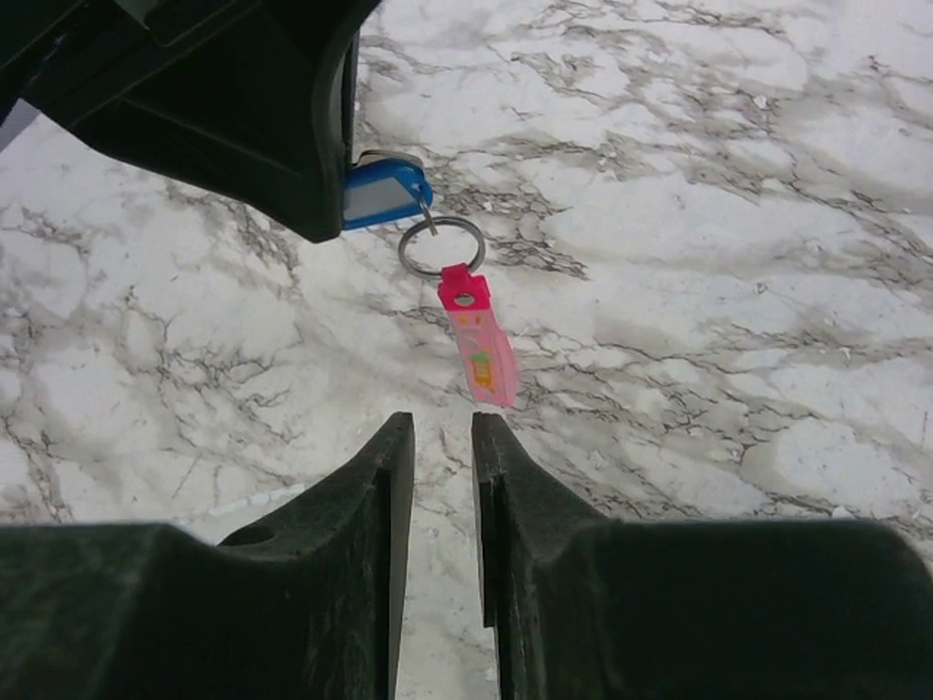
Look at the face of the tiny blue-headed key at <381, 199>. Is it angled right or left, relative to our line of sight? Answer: left
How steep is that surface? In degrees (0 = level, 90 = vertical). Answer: 90 deg
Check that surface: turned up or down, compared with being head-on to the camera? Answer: down
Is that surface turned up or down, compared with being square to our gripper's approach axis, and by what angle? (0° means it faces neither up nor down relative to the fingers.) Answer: down by 17 deg
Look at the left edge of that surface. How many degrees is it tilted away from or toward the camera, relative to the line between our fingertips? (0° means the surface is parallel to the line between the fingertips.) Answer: away from the camera by 7 deg
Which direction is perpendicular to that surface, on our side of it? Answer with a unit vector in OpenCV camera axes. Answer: (-0.11, 0.91, -0.39)
